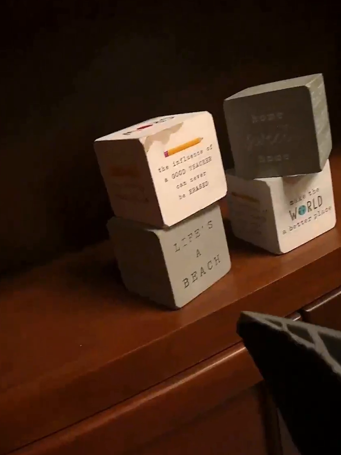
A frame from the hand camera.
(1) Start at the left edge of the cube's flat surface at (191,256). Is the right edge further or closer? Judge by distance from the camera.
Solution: Further
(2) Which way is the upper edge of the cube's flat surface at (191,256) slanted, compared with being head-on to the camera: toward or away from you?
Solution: Toward me
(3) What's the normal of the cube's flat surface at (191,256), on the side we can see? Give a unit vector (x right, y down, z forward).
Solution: (0.68, 0.11, -0.73)
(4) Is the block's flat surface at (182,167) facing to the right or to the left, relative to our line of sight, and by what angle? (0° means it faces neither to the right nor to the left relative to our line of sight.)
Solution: To the right by 41 degrees
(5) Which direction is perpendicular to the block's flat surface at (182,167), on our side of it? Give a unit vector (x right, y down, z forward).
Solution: (0.64, 0.15, -0.76)
